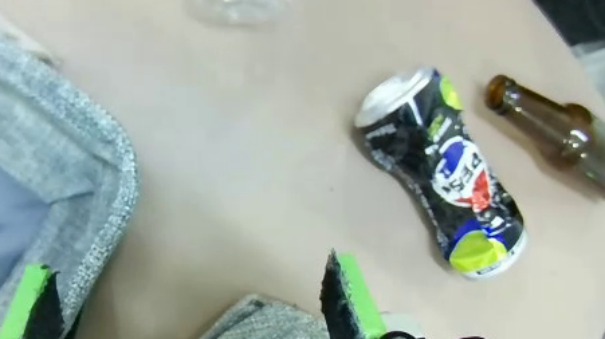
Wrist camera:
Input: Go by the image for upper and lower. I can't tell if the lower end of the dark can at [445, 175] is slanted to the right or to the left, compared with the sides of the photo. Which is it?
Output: right
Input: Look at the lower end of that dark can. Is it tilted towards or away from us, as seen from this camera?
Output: away
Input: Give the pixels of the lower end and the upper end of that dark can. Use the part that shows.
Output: [501, 272] and [383, 82]
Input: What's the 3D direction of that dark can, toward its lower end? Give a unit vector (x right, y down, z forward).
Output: [0.59, 0.79, 0.17]
